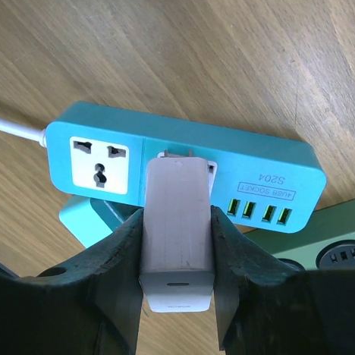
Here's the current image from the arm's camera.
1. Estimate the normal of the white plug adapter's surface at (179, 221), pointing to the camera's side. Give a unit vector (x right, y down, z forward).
x=-0.04, y=-0.64, z=-0.77
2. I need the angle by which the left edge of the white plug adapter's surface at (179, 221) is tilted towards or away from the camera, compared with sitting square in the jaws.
0°.
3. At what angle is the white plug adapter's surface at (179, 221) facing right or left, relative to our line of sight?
2° left.
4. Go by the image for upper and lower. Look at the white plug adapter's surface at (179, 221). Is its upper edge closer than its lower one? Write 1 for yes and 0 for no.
0
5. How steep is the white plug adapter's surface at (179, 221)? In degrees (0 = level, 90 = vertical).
73°.
